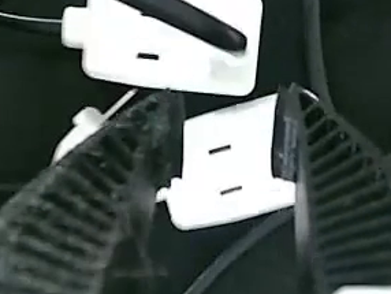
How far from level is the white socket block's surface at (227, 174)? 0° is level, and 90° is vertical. 4°.
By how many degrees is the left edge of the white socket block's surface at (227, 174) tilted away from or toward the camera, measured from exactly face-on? 0°.
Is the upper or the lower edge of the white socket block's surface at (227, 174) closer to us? Upper.
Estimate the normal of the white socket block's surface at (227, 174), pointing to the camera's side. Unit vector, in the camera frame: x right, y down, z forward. (-0.05, 0.22, -0.98)
